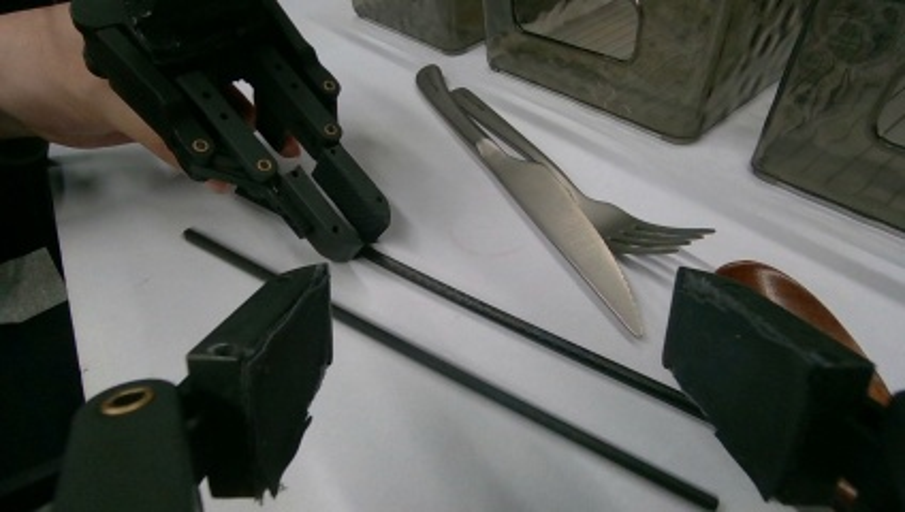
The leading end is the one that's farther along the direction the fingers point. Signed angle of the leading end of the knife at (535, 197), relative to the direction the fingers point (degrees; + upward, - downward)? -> 25
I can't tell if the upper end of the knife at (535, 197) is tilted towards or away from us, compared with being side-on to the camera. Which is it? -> Away from us
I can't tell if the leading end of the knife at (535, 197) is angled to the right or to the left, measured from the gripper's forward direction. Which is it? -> To the left
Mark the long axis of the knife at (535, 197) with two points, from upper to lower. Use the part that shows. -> (416, 74) and (656, 324)
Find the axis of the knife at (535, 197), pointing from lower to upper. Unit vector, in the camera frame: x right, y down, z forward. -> x=-0.39, y=-0.62, z=0.68
